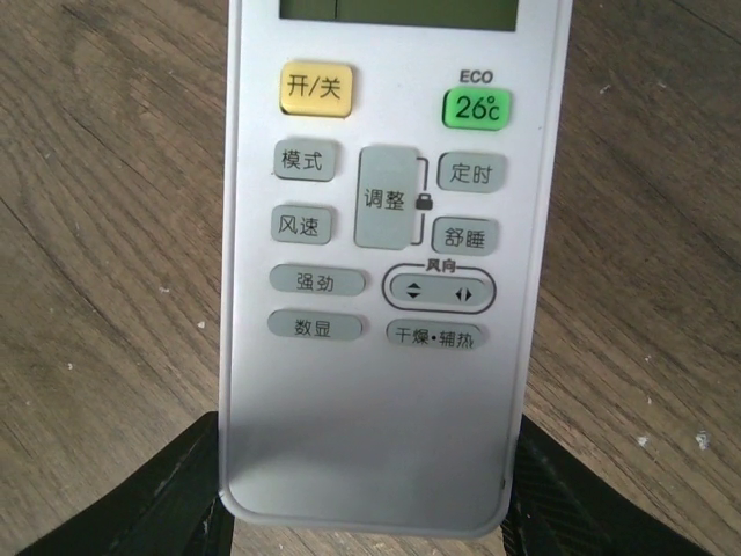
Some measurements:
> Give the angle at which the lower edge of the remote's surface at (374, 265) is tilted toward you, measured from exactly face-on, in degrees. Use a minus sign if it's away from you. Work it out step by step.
Normal (right, down, forward): [-0.01, 0.13, -0.99]
Result: -6
